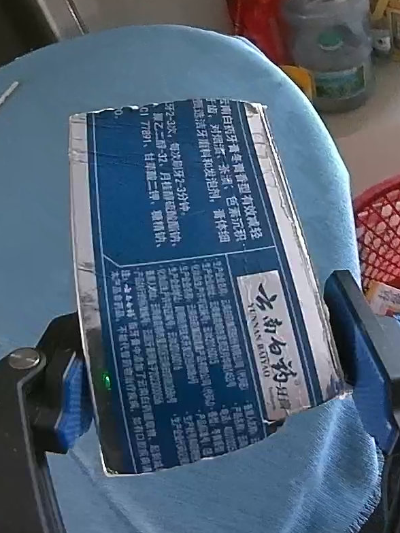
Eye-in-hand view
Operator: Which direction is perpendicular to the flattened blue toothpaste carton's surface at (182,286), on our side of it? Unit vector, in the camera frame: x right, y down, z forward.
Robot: x=0.08, y=-0.29, z=-0.96
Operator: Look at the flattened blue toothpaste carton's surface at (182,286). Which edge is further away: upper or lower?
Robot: the upper edge
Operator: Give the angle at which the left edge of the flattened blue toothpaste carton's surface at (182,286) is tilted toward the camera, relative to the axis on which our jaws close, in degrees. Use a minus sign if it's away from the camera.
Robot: 6
